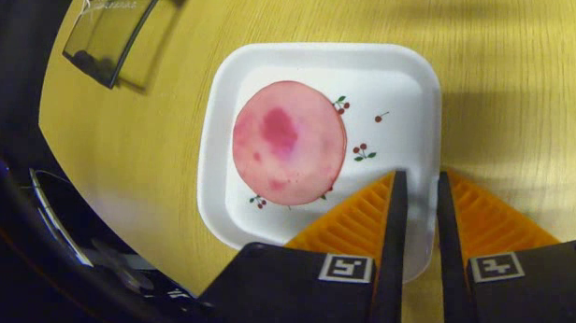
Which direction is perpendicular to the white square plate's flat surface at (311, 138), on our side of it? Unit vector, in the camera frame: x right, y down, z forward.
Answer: [-0.49, 0.01, -0.87]
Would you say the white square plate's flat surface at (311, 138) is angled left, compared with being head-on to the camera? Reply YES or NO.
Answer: YES
